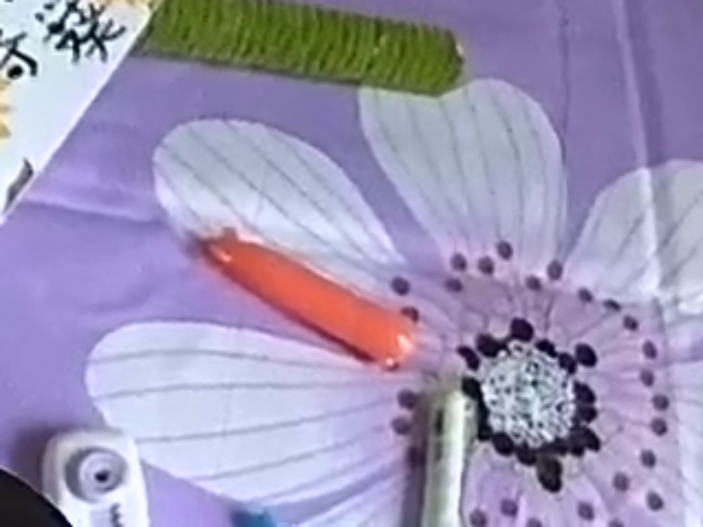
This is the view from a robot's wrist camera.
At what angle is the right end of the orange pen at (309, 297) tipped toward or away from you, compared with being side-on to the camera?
toward by 1 degree
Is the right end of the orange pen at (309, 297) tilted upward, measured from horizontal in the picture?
nope
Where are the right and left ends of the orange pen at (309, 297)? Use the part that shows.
(414, 354) and (204, 240)
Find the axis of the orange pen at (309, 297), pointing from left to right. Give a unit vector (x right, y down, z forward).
x=0.88, y=0.47, z=0.00
